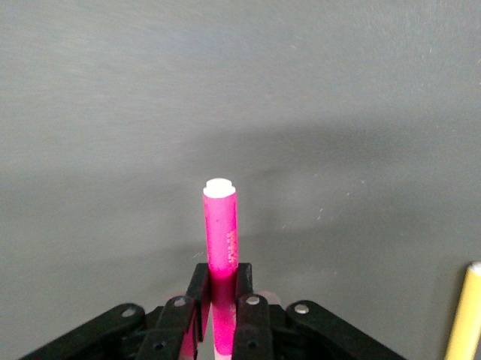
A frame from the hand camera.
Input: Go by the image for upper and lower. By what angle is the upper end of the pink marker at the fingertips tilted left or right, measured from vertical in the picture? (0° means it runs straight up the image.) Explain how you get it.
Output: Ends: upper column 219, row 178; lower column 225, row 359
Result: 2 degrees left.
